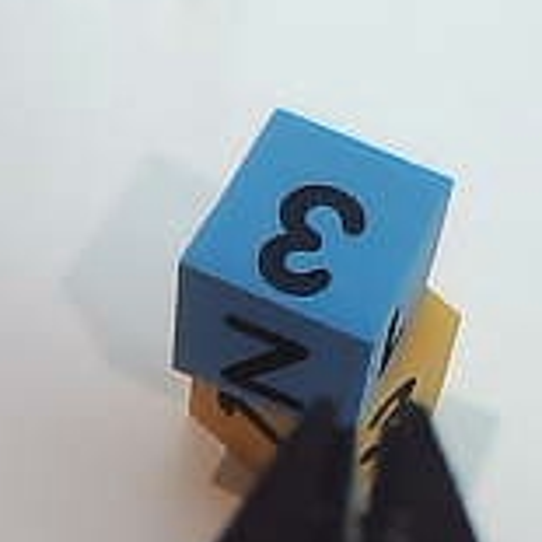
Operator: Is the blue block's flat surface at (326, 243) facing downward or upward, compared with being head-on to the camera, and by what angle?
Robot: 34° up.
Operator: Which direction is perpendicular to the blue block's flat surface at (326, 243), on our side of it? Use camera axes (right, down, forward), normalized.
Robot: x=0.05, y=-0.54, z=-0.84
